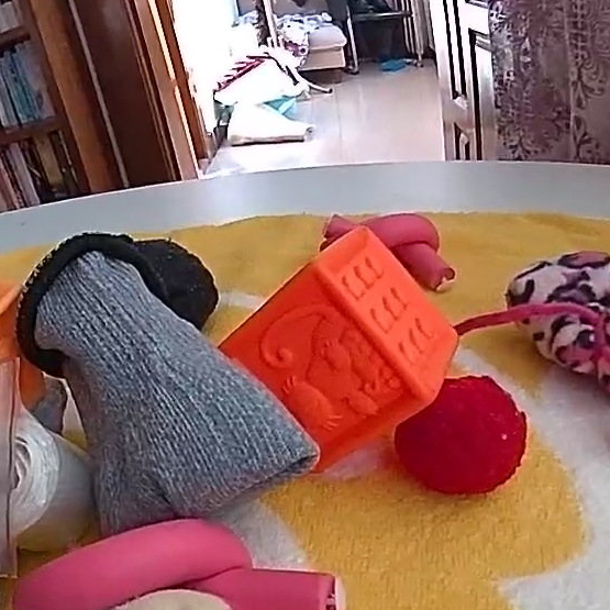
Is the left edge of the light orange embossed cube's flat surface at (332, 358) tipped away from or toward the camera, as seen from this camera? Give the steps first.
Normal (right, down, forward): [-0.36, 0.32, -0.88]
Result: Away from the camera.

